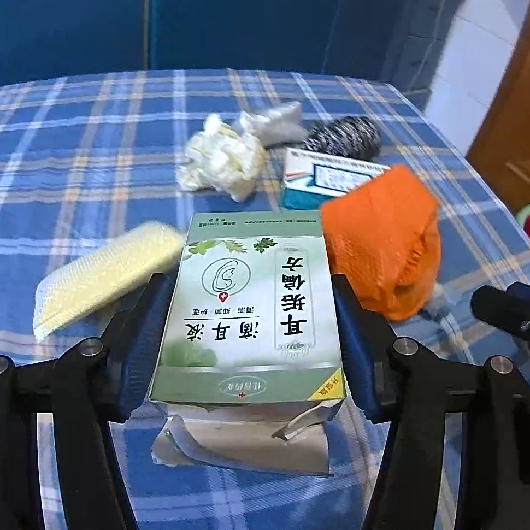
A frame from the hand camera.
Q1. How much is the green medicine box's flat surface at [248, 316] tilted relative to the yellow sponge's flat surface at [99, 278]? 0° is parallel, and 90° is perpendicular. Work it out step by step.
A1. Normal (right, down, forward): [-0.06, -0.66, -0.75]
Other normal: [0.14, -0.57, -0.81]
Result: 13°.

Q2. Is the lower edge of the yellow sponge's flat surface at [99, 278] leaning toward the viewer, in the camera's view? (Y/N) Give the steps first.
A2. Normal (right, down, forward): [0.14, -0.57, -0.81]
Result: Y

